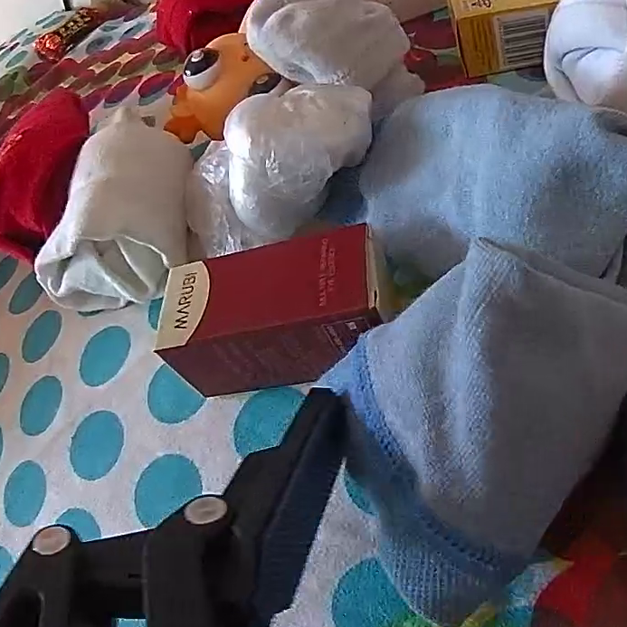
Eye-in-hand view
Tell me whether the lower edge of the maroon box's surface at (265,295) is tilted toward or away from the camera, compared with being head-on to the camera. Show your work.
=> Normal (right, down, forward): x=-0.36, y=-0.48, z=-0.80
Result: toward the camera
